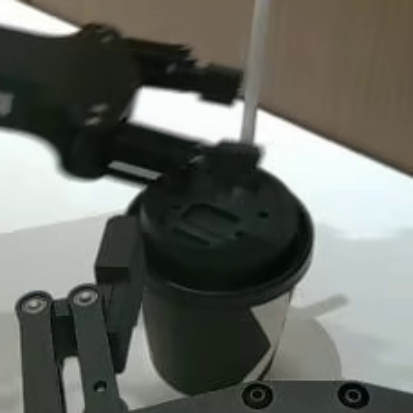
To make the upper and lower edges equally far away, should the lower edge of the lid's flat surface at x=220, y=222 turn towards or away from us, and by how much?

turn it away from us by 38 degrees

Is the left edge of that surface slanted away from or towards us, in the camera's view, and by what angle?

towards by 11 degrees

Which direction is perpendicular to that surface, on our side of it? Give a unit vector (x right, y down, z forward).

(0.14, -0.63, -0.77)

